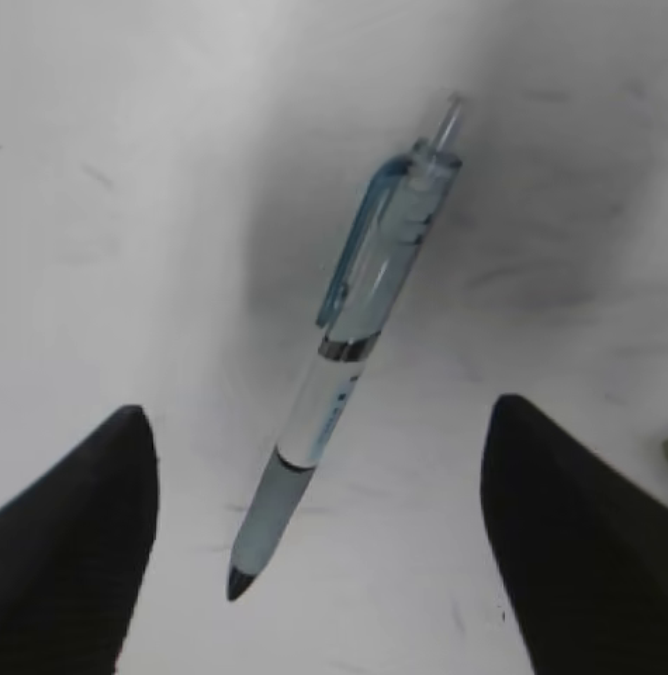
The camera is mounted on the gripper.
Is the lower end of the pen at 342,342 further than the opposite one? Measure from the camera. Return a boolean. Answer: true
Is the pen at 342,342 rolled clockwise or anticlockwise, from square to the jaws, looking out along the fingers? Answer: clockwise
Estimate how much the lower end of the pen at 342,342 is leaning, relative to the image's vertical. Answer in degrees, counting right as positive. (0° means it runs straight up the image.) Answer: -23
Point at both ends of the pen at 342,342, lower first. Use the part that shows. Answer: 234,601 and 448,91
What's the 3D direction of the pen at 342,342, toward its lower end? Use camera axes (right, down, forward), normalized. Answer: x=-0.34, y=0.82, z=0.45
